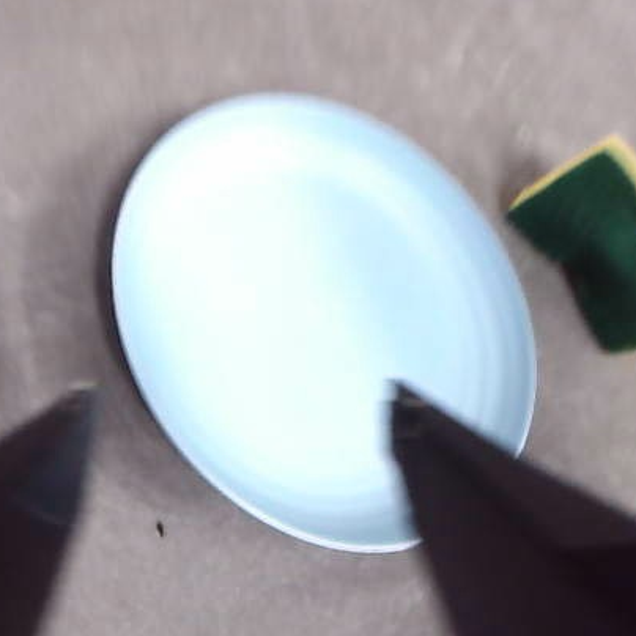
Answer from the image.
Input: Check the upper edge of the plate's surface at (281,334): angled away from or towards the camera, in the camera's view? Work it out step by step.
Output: Normal (right, down, forward): x=0.48, y=-0.34, z=-0.81
Result: Away
